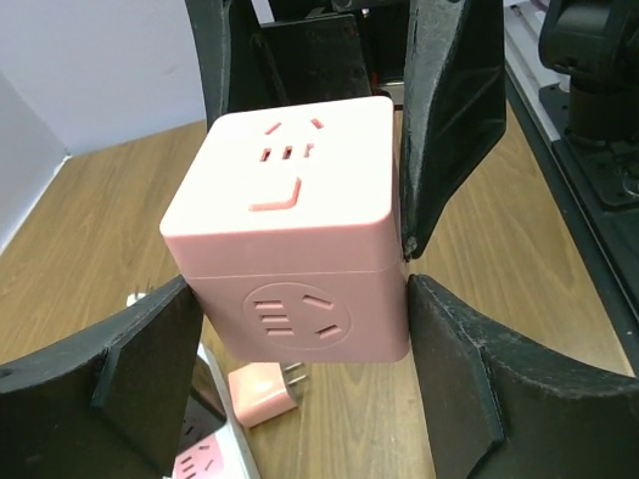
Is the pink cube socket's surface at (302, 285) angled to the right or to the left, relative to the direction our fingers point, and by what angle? 7° to the left
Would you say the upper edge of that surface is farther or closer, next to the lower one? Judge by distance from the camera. closer
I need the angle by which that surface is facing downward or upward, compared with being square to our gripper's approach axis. 12° upward
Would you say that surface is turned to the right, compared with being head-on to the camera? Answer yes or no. no
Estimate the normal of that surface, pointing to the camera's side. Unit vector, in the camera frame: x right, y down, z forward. x=-0.12, y=0.64, z=-0.76
